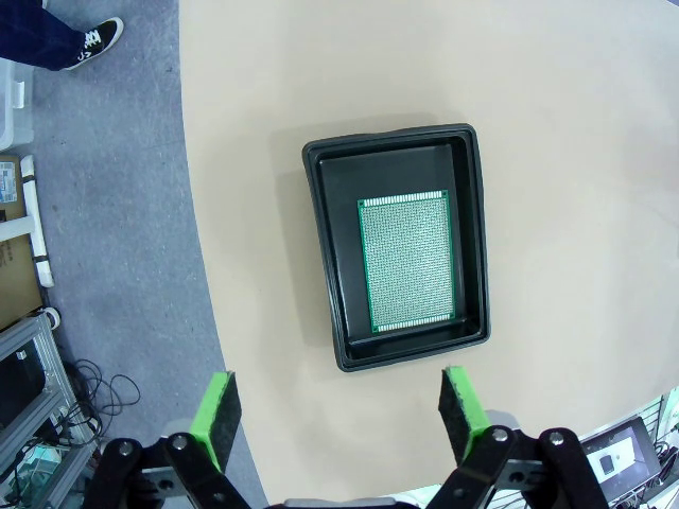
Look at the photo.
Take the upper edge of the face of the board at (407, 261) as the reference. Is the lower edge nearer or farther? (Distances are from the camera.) farther
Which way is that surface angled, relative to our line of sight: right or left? right
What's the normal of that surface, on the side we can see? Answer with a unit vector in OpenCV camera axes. [0.10, 0.21, -0.97]
